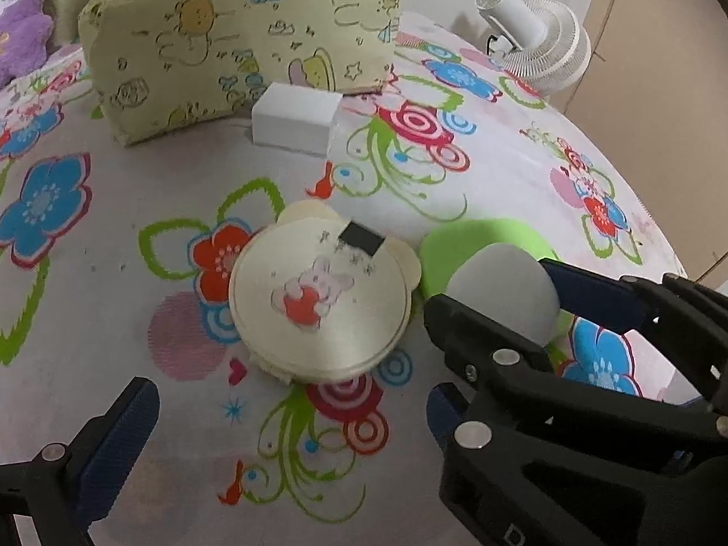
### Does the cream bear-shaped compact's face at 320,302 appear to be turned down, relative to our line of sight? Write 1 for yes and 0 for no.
0

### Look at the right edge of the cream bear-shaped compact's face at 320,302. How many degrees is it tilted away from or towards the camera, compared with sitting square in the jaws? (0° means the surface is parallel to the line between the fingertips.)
0 degrees

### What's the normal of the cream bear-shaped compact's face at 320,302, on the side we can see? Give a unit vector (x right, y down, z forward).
x=0.20, y=-0.50, z=-0.84

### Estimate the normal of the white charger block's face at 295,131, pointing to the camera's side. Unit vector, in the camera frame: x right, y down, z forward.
x=-0.16, y=0.80, z=-0.58

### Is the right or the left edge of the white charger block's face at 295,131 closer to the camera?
the right edge

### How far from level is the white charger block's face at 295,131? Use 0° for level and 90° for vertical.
87 degrees

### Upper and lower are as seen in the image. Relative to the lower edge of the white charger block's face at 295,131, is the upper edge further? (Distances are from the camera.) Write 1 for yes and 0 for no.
0

